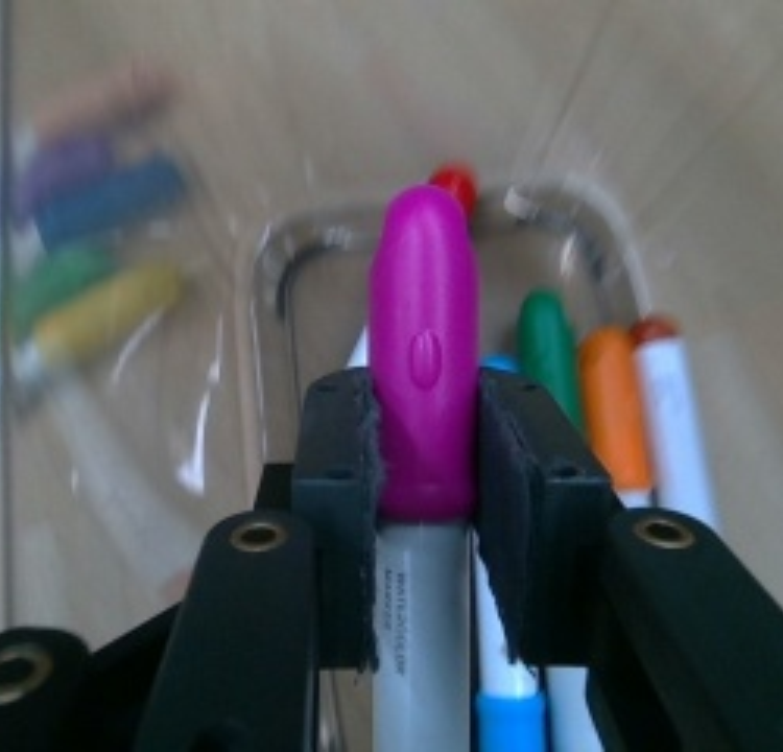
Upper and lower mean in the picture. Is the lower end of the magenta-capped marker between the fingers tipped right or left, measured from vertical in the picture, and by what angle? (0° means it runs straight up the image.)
0°
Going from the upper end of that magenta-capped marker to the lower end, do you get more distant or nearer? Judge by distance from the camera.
Nearer
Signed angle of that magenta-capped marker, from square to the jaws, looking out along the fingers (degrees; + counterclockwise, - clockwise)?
-1
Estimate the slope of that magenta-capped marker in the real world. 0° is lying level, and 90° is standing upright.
0°
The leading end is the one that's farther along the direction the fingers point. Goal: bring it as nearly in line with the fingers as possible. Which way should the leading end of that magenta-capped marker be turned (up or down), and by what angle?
Turn it down by 60°
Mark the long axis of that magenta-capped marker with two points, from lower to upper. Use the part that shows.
426,519 and 425,186
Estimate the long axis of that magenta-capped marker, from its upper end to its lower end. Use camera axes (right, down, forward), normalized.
x=-0.01, y=0.98, z=-0.22
